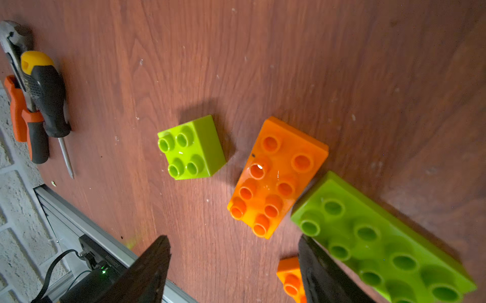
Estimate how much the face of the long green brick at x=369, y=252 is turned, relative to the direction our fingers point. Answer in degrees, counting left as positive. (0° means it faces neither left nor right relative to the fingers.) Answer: 23
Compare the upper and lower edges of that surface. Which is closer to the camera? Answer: Upper.
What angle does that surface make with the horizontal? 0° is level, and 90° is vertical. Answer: 8 deg.
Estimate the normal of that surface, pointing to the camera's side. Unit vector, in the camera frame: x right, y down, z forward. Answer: (-0.36, 0.24, -0.90)
